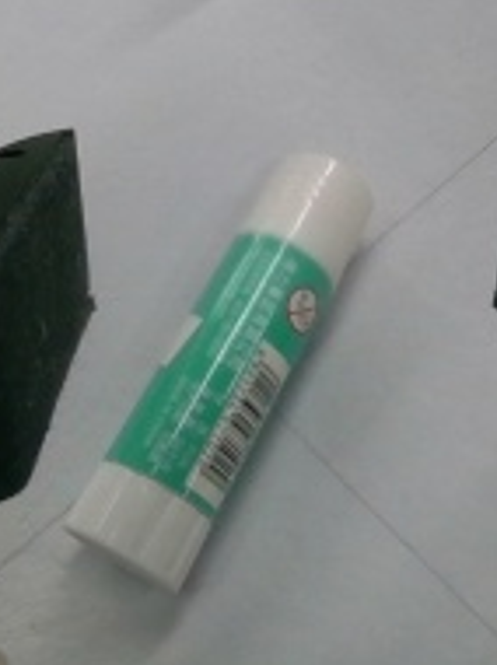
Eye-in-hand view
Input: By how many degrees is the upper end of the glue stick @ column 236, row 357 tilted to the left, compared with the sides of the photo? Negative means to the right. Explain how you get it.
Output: Ends: upper column 344, row 164; lower column 121, row 563
Result: -29
